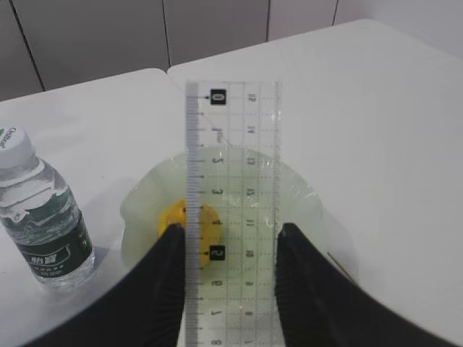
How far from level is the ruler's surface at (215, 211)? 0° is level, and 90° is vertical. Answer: 50 degrees.
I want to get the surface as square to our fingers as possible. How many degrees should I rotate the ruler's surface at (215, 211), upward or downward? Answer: Turn it down by 23 degrees.
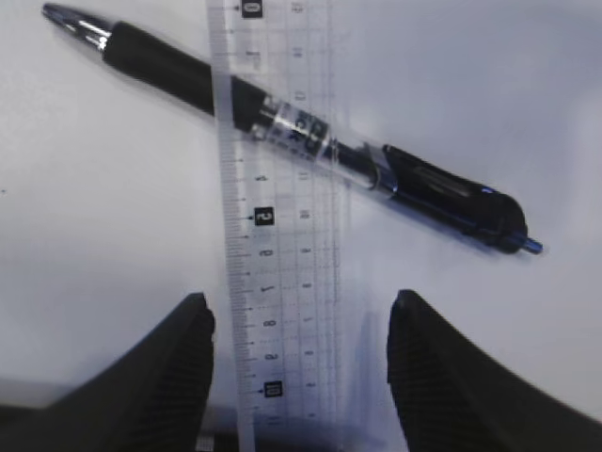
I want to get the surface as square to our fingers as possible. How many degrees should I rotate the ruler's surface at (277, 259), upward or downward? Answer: Turn it down by 13 degrees.
